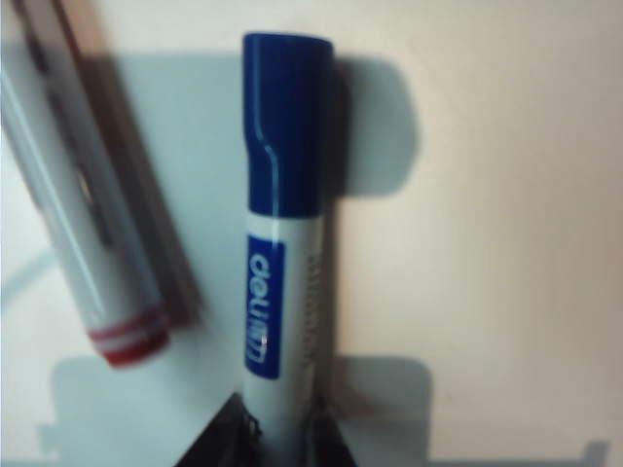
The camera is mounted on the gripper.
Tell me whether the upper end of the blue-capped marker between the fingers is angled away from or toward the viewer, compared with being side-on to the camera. toward
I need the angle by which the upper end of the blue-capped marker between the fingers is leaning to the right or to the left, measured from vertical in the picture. 3 degrees right
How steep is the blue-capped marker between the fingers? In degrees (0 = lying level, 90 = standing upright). 1 degree
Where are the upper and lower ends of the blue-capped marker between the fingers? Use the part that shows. (292, 35) and (271, 466)
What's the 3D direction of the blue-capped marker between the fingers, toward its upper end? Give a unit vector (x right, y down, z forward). [0.06, -0.97, -0.24]
